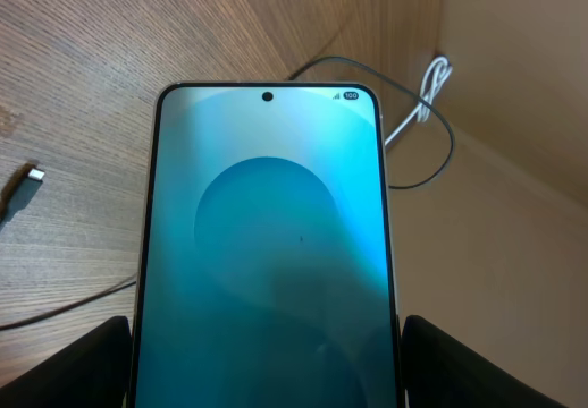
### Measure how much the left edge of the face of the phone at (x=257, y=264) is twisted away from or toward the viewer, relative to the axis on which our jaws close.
Toward by 2 degrees

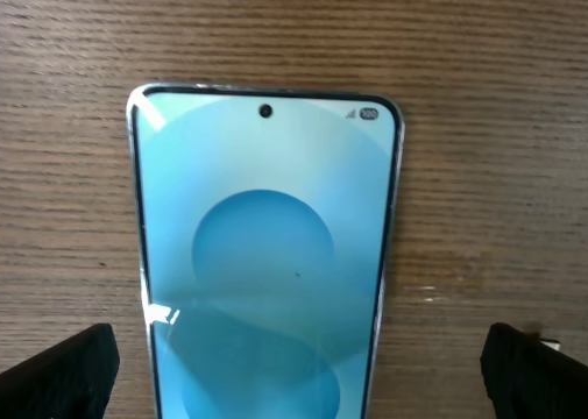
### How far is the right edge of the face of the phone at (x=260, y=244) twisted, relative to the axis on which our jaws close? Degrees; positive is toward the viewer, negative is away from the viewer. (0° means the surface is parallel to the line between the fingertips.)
-1

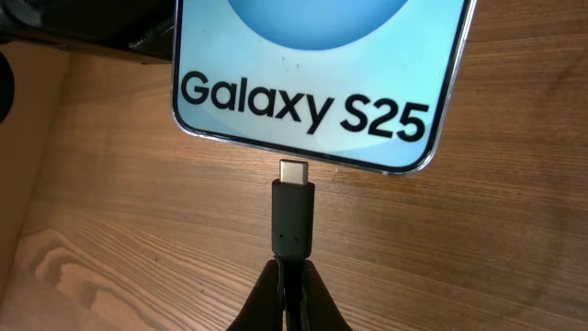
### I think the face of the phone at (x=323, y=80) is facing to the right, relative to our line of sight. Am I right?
Nope

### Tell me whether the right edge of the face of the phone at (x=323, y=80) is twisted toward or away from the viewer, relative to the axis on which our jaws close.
Toward

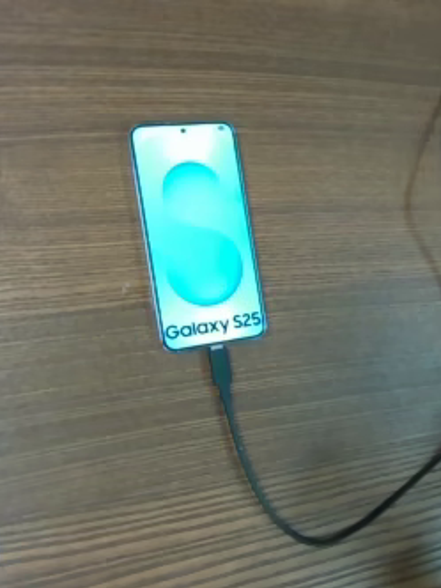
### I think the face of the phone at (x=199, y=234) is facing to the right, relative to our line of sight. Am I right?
Yep

